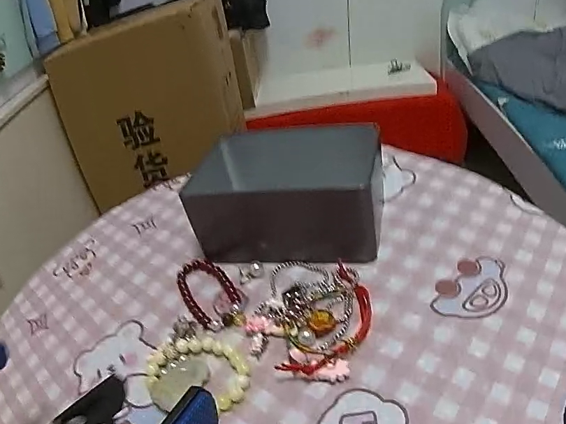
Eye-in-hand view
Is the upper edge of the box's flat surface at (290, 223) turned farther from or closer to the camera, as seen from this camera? closer
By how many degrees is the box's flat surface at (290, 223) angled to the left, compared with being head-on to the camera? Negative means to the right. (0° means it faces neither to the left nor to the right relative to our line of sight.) 16
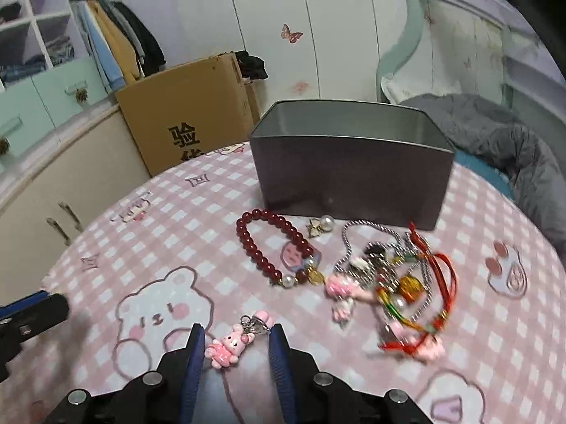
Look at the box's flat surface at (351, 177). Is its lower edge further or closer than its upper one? further
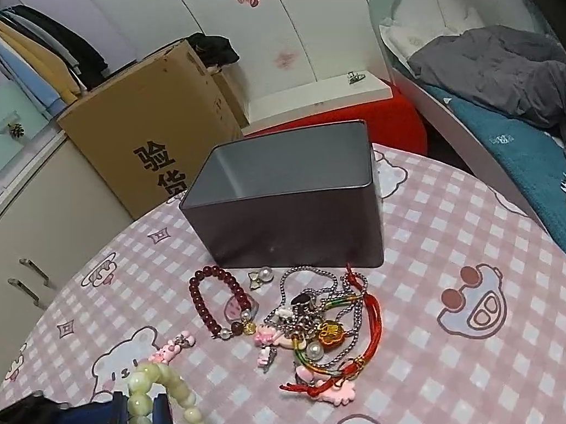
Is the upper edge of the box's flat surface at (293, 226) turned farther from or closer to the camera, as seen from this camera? closer
